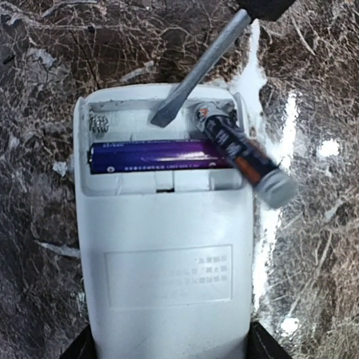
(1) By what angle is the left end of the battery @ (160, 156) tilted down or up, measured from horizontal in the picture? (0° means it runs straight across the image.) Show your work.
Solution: Ends: left (88, 159); right (231, 155)
Result: 2 degrees down.
